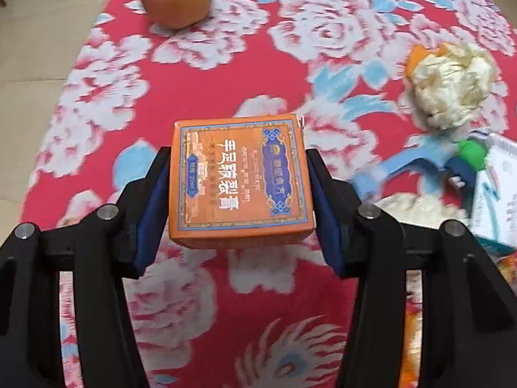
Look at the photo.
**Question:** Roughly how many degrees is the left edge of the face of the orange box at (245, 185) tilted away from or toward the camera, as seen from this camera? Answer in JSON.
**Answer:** {"direction": "away", "degrees": 3}

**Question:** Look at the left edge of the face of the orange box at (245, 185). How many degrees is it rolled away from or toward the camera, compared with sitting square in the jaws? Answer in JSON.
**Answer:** {"direction": "away", "degrees": 4}

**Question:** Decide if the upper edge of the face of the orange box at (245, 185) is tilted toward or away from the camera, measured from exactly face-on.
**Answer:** away

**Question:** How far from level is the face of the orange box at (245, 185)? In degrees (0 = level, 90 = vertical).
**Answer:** 5 degrees

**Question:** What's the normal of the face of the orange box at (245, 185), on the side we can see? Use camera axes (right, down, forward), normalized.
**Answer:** x=-0.01, y=-0.27, z=-0.96

